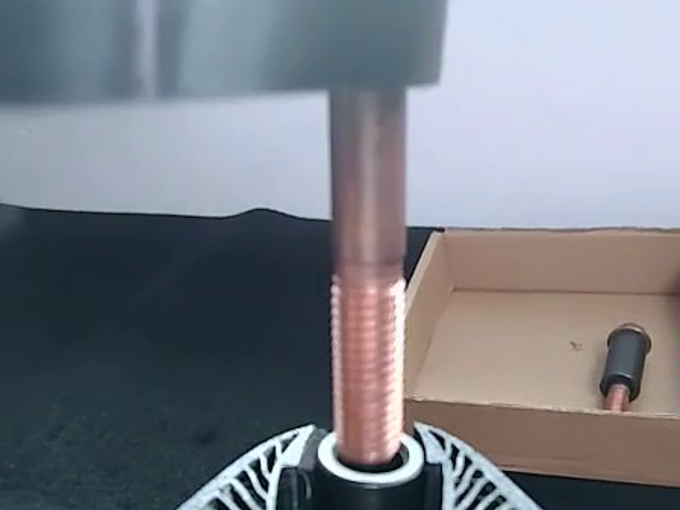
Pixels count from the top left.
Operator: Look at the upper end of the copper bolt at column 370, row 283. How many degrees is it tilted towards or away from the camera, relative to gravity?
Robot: 12 degrees away from the camera
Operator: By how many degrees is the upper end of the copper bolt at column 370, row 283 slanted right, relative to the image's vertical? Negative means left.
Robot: 1
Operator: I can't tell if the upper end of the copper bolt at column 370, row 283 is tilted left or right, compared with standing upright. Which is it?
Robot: right
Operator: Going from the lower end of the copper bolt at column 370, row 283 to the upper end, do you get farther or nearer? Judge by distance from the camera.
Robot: nearer
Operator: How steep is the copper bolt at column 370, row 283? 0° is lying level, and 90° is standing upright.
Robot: 75 degrees
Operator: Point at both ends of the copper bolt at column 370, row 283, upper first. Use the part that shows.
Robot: column 373, row 90 and column 367, row 466
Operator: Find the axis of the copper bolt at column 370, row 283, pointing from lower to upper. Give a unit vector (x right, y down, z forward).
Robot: (0.00, -0.96, -0.27)
